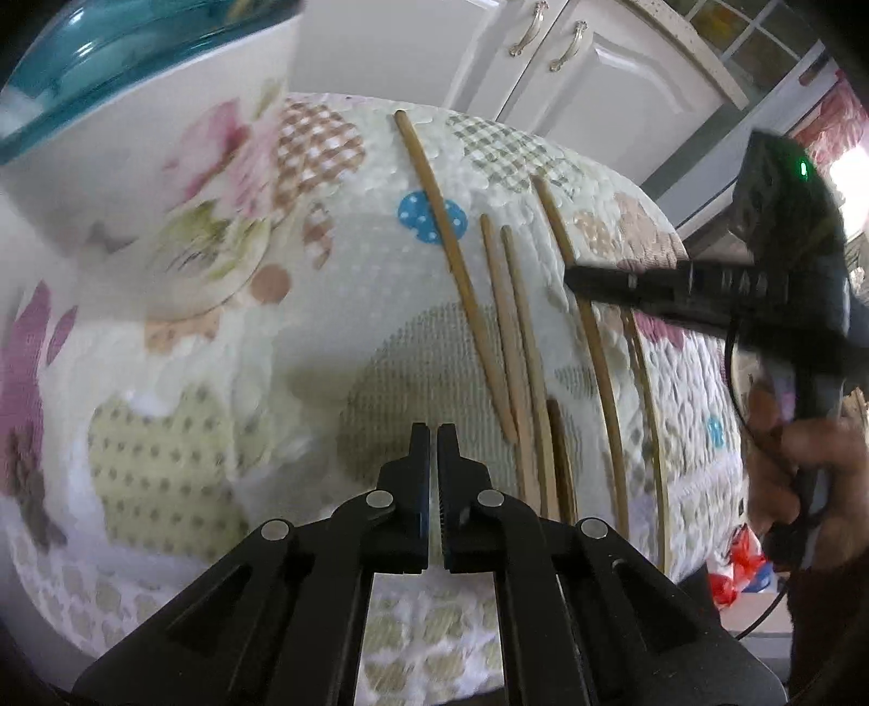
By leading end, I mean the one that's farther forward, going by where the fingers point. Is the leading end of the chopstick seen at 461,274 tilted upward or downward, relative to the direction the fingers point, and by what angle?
60 deg upward

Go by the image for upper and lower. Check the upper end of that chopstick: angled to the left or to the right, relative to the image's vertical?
To the left

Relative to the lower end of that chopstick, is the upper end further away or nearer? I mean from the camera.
Further away

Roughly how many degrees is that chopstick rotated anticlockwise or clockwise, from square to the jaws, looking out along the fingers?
17 deg anticlockwise

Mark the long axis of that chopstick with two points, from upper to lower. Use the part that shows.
399,109 and 512,444

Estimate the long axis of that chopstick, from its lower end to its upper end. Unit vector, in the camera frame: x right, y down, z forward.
(-0.26, -0.94, 0.24)

